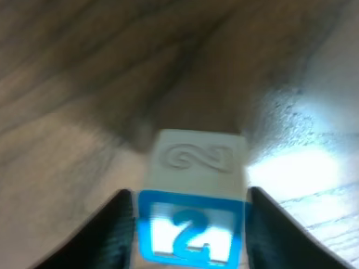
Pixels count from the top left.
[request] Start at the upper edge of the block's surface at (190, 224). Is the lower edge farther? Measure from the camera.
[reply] Yes.
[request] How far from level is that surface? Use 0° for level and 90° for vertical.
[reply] 6 deg.
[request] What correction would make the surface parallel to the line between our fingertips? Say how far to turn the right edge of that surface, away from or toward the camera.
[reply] Turn it away from the camera by 6 deg.
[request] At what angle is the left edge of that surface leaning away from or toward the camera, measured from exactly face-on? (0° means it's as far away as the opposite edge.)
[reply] Away from the camera by 8 deg.
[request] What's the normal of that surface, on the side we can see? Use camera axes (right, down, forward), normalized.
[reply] x=-0.13, y=0.45, z=-0.88
